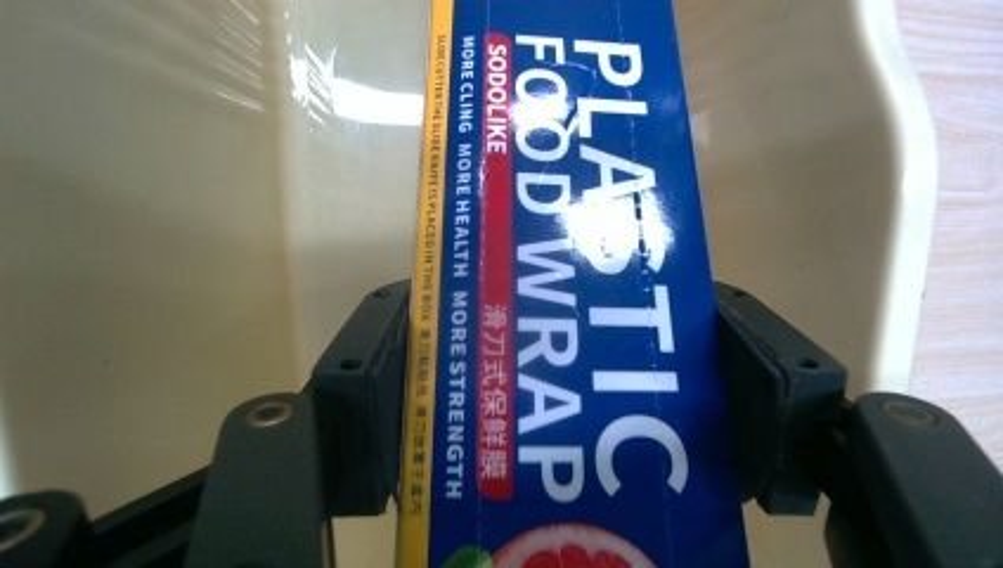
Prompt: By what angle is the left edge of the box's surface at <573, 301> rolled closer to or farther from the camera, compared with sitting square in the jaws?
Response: Closer by 4°

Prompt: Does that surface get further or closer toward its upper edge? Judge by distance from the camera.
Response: Further

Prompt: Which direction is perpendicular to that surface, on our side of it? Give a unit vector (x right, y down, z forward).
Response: (0.07, -0.31, -0.95)

